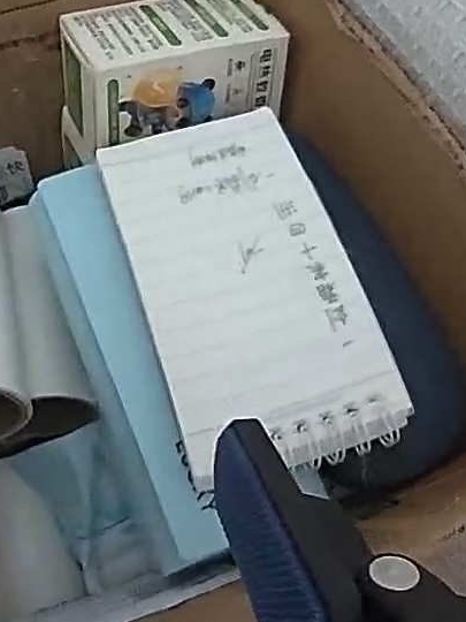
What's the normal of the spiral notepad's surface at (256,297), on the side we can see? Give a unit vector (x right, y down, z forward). x=0.05, y=-0.46, z=-0.89
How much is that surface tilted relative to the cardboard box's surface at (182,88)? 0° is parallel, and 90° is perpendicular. 79 degrees
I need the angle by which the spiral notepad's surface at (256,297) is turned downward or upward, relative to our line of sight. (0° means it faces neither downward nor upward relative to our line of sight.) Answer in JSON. {"direction": "up", "degrees": 28}
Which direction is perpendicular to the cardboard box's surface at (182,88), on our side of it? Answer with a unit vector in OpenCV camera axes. x=0.42, y=0.72, z=-0.56
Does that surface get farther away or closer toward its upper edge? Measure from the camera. closer
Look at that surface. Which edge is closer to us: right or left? left
